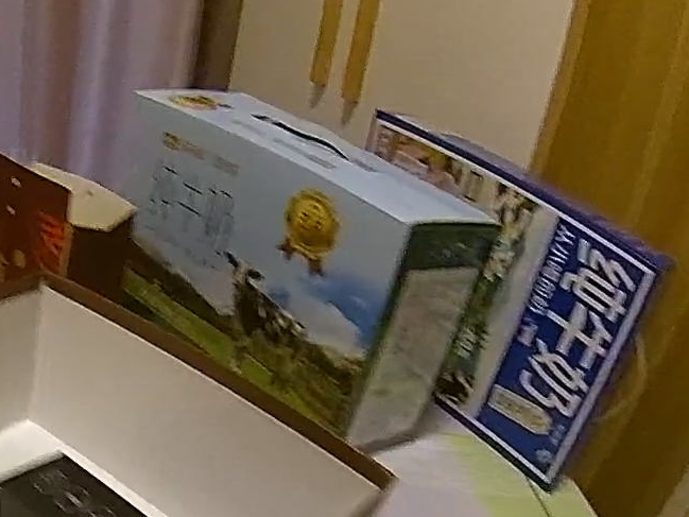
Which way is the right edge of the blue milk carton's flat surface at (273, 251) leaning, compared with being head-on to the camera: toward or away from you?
Toward
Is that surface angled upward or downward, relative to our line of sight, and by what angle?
Down by 6°
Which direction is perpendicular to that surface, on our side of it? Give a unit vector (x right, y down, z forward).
x=-0.61, y=0.07, z=-0.79
